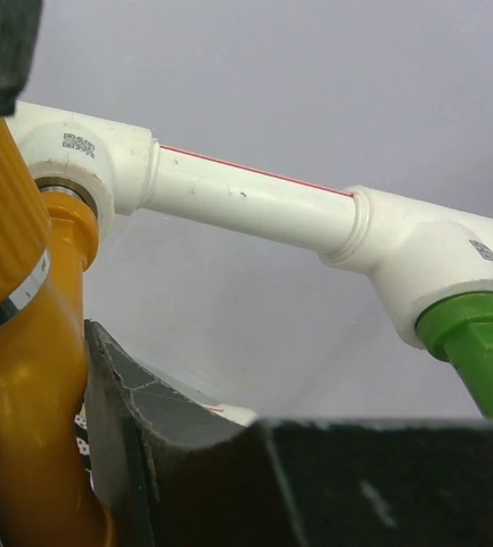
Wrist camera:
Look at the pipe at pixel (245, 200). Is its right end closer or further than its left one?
further
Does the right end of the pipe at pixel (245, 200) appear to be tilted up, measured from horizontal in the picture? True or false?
false
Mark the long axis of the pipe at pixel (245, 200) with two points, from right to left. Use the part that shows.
(352, 228) and (150, 175)
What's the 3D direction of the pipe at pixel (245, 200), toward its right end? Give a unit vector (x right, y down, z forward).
x=0.88, y=0.24, z=0.42
